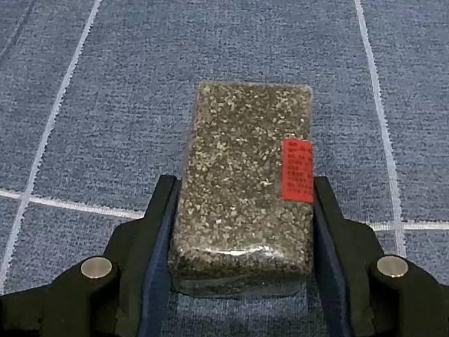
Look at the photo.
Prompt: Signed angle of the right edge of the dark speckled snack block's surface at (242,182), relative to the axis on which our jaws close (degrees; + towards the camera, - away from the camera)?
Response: -1

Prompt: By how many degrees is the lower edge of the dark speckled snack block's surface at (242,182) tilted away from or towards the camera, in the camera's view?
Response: towards by 25 deg

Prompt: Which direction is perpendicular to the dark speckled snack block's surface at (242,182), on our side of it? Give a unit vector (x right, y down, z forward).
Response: (-0.01, -0.45, -0.89)

